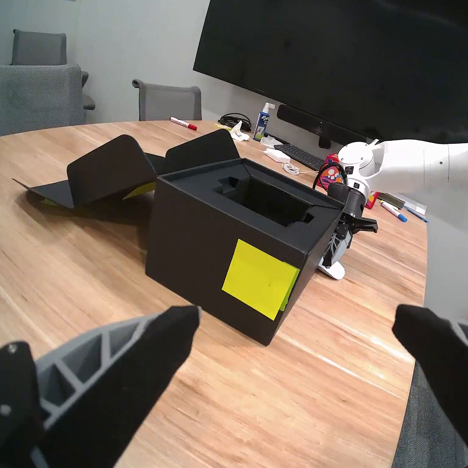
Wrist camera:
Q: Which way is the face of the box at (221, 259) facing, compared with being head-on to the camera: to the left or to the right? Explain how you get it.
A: Normal (right, down, forward): x=-0.51, y=0.33, z=-0.79
Result: To the left
